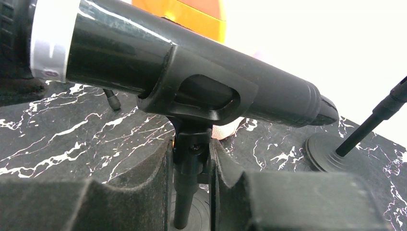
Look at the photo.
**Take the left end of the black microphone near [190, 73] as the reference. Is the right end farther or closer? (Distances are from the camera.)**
Farther

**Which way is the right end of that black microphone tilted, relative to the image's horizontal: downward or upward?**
Down

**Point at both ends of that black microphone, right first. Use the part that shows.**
[339, 117] and [8, 20]

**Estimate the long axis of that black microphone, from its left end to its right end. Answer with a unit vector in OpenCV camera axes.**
(0.85, 0.16, 0.51)

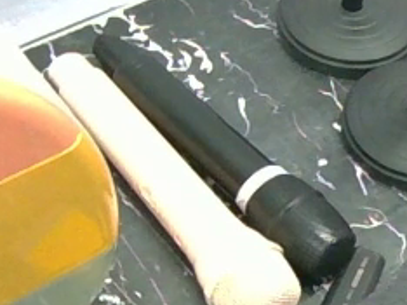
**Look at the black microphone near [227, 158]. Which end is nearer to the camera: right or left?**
Right

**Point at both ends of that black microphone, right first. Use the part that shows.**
[344, 266] and [97, 37]

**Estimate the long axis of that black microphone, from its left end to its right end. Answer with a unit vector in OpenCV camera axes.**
(0.57, 0.58, -0.58)

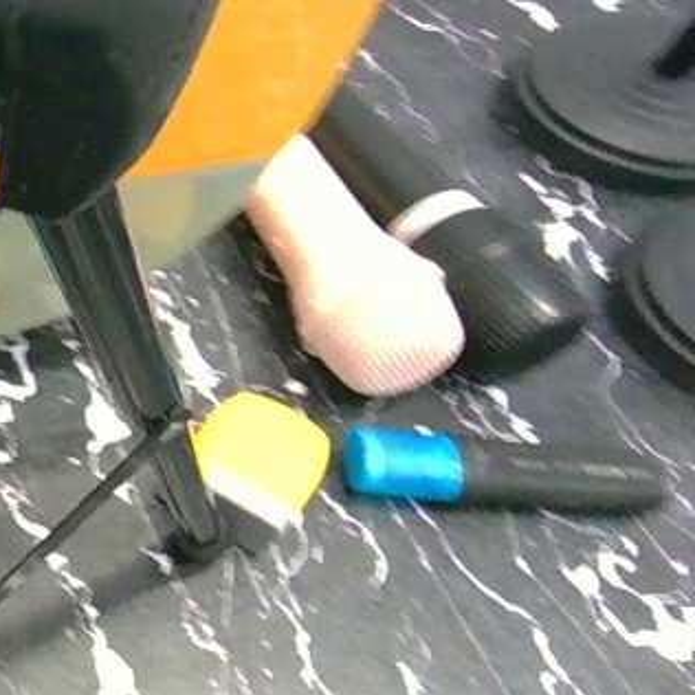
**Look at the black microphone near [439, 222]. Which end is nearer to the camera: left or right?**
Right

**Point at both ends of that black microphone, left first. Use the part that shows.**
[320, 105] and [567, 346]

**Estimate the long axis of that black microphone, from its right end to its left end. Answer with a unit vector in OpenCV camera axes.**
(-0.52, -0.70, 0.49)

